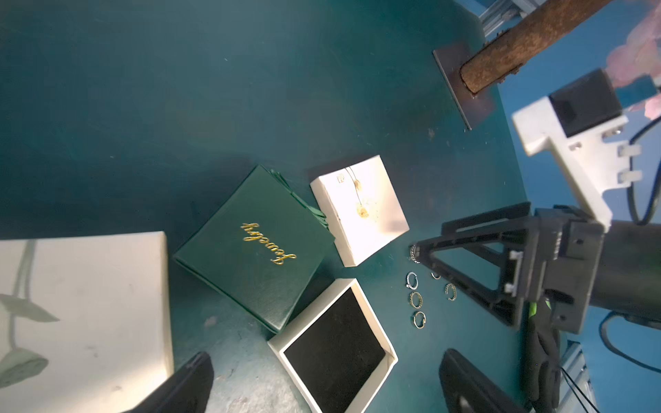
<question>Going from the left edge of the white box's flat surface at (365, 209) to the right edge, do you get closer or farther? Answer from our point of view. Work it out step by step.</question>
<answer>Normal (right, down, forward): (0.50, -0.20, -0.84)
Result: Farther</answer>
